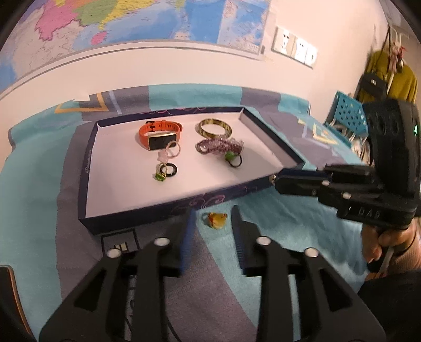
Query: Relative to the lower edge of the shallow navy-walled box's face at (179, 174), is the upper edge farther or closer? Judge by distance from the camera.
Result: farther
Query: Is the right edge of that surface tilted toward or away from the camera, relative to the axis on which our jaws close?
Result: away
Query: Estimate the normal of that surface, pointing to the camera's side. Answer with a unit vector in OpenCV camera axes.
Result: (0.17, -0.68, -0.71)
